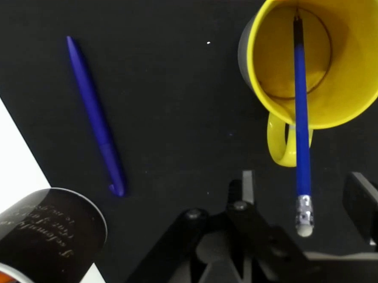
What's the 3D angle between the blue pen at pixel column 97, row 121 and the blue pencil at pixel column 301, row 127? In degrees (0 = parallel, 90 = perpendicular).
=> 52°
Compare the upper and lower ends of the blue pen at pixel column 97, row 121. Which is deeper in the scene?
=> lower
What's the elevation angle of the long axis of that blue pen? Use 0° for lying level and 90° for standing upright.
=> 0°
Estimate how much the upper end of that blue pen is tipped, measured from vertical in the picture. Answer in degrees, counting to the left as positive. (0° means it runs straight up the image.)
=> 19
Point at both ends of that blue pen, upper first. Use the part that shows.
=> column 69, row 36 and column 123, row 196
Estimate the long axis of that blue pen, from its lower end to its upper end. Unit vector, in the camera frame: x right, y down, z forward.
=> [-0.21, -0.94, -0.26]
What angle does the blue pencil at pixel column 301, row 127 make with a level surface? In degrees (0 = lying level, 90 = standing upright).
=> 49°
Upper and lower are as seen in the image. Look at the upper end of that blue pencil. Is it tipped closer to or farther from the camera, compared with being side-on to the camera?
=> farther
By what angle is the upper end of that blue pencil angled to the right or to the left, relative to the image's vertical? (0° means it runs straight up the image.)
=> 2° left
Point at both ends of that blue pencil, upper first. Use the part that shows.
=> column 298, row 11 and column 305, row 236
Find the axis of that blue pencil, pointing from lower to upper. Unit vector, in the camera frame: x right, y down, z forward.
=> [0.17, -0.84, 0.52]
